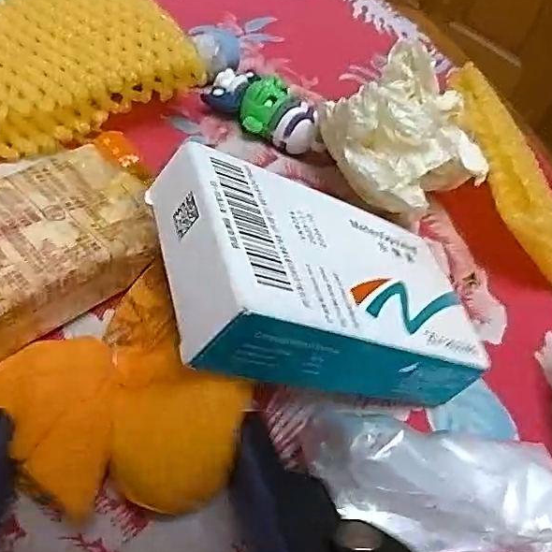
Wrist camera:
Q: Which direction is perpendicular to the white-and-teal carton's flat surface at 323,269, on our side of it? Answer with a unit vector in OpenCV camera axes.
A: x=0.57, y=-0.62, z=-0.53
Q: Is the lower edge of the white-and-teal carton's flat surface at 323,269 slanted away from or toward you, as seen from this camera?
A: Toward.
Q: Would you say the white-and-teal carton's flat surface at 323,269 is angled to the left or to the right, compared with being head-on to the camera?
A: Right.
